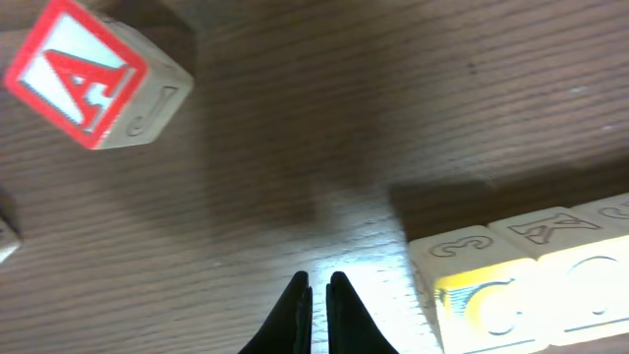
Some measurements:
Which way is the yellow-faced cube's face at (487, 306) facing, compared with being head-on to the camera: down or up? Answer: down
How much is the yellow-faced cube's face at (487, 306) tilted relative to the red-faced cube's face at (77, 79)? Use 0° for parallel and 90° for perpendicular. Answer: 2 deg
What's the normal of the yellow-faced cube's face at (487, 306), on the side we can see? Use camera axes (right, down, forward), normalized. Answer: [-0.01, 0.15, -0.99]
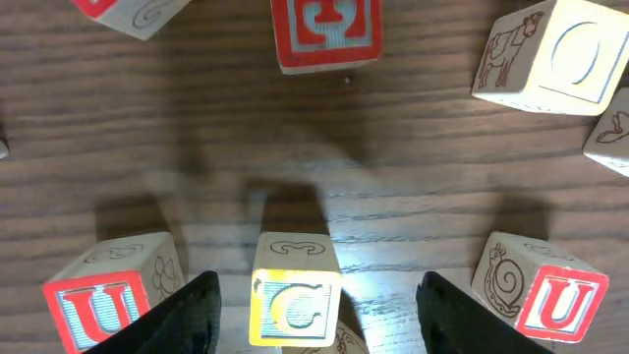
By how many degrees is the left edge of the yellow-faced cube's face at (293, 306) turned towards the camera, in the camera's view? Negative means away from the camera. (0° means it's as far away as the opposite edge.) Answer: 3
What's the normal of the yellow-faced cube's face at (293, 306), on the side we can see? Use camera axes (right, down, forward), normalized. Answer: [0.09, 0.25, -0.96]
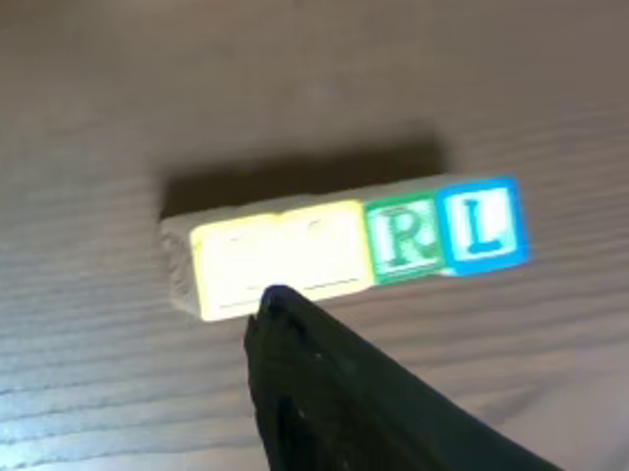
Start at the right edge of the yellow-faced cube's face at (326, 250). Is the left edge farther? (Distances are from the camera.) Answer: no
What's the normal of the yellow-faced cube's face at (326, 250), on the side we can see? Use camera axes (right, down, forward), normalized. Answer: [0.52, 0.06, -0.85]
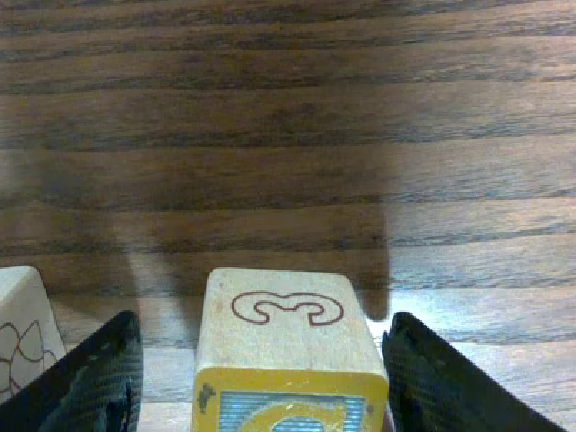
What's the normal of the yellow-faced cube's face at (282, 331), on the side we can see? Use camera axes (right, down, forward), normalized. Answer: [0.06, -0.92, -0.39]
